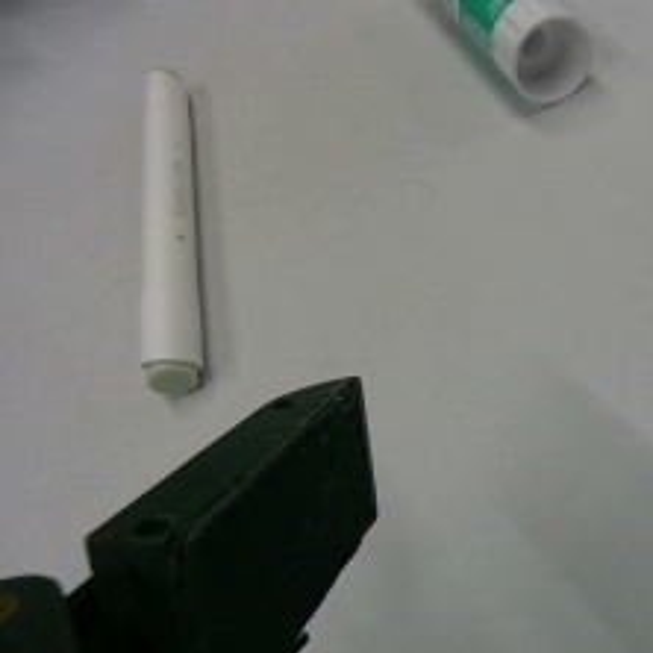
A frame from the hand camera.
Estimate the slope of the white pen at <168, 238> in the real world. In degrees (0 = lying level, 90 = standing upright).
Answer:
0 degrees
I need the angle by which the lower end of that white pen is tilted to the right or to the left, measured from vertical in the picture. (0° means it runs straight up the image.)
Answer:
right by 1 degree
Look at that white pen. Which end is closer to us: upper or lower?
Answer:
lower
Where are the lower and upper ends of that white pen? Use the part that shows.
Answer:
<172, 395> and <164, 70>
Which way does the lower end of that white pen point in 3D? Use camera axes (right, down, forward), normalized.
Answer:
(0.13, 0.70, -0.70)
